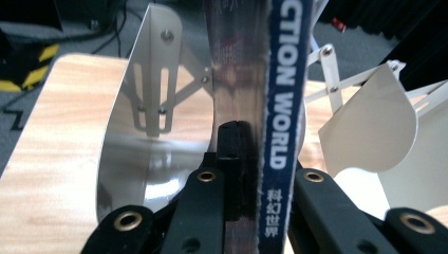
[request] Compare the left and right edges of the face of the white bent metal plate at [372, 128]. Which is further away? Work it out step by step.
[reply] Normal (right, down, forward): x=-0.98, y=-0.13, z=-0.17
Result: left
